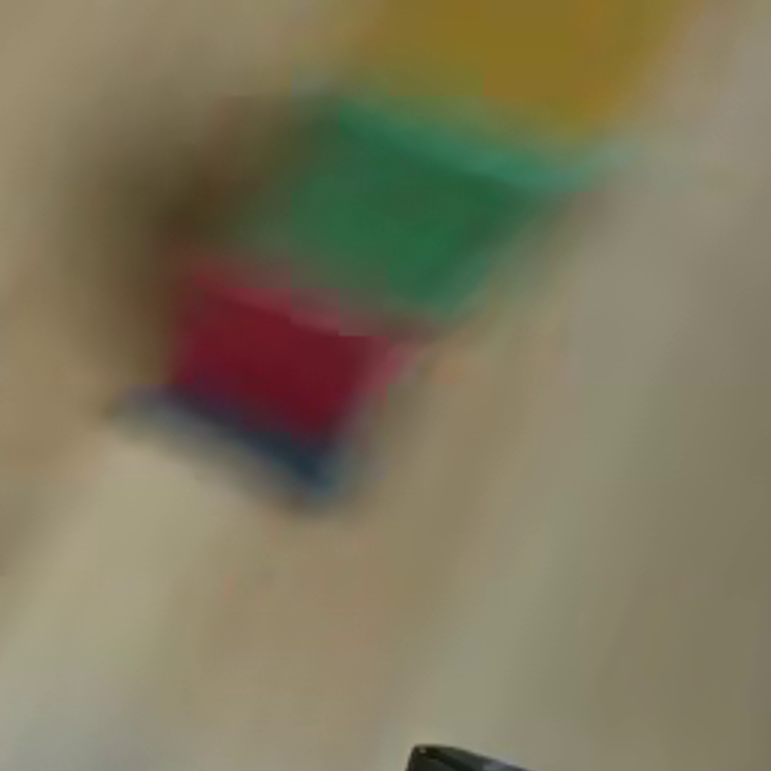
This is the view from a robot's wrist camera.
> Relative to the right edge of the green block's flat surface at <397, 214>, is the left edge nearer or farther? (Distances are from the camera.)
Farther.
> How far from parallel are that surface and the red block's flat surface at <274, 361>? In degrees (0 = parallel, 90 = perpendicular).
8°.
